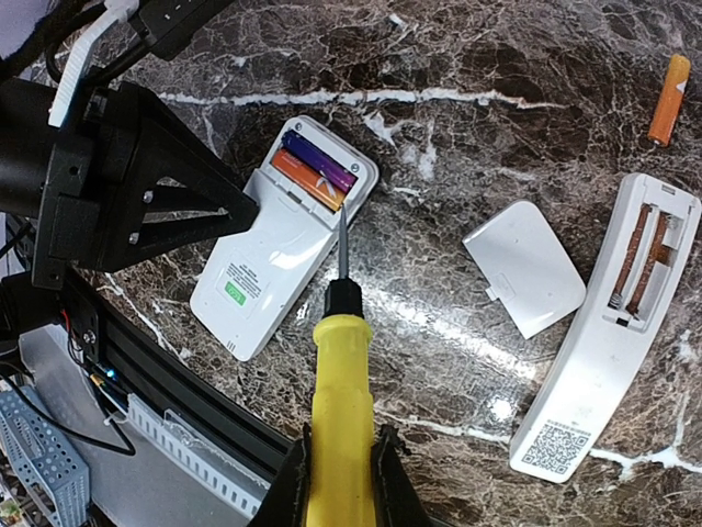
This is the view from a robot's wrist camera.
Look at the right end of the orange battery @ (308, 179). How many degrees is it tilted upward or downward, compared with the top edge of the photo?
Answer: 38 degrees downward
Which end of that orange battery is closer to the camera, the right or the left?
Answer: The right end
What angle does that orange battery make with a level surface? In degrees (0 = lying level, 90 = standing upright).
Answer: 0 degrees
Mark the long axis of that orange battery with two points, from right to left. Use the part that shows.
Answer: (341, 205) and (275, 154)
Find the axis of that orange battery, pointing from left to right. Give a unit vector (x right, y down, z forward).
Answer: (0.76, 0.63, -0.17)
